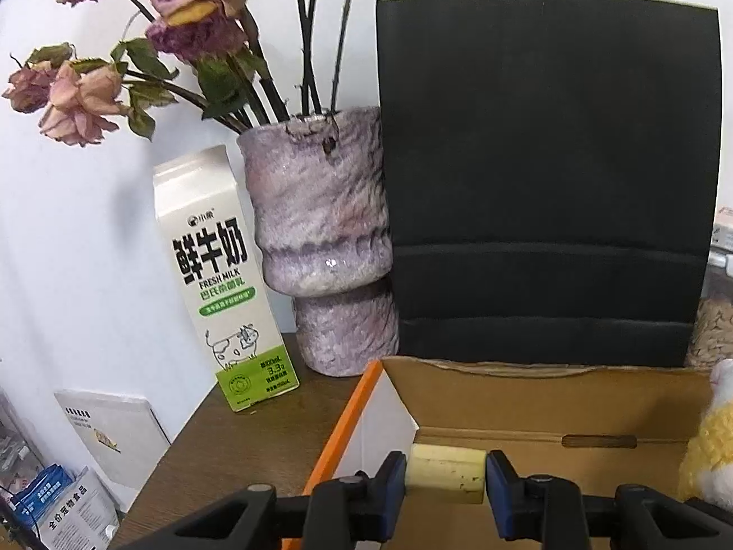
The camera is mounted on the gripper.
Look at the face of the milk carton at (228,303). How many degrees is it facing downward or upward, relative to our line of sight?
19 degrees down
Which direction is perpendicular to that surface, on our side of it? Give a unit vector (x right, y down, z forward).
x=0.36, y=0.27, z=-0.89
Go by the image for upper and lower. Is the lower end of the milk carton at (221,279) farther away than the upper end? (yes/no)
yes
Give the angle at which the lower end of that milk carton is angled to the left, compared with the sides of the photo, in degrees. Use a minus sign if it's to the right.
-19
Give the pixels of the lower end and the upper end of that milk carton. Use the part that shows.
(269,399) and (185,155)
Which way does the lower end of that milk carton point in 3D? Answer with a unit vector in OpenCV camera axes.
x=0.22, y=0.92, z=0.33
